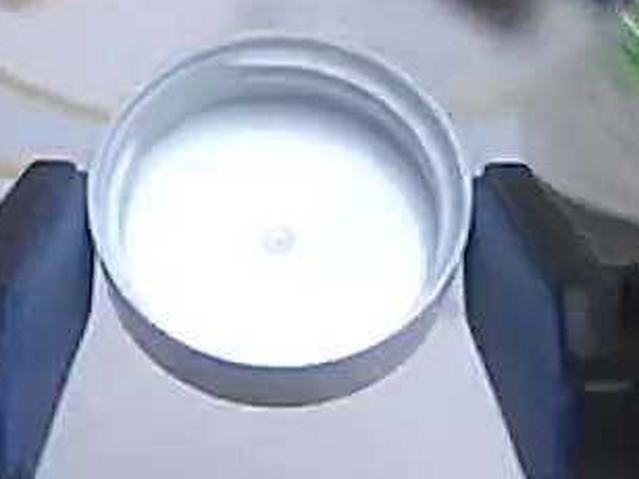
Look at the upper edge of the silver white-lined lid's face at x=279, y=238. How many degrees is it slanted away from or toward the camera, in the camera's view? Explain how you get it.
Normal (right, down, forward): x=0.04, y=-0.42, z=-0.91
Result: 25° away
